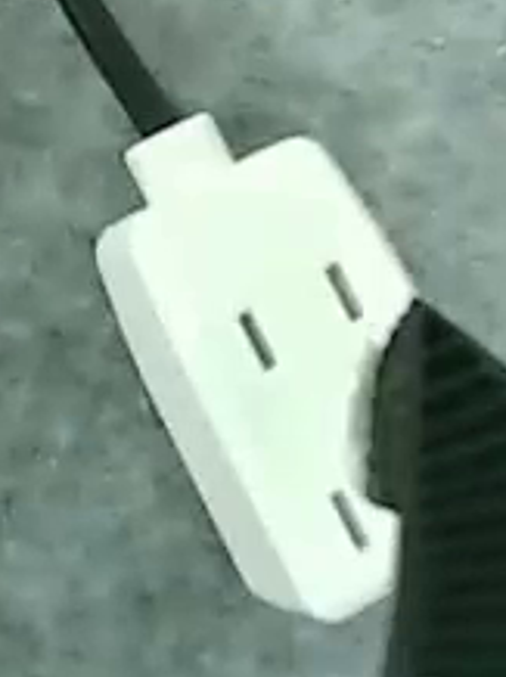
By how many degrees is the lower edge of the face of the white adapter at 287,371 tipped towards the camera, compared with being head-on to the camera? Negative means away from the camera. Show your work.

Normal (right, down, forward): x=0.33, y=-0.03, z=-0.94
Result: 1

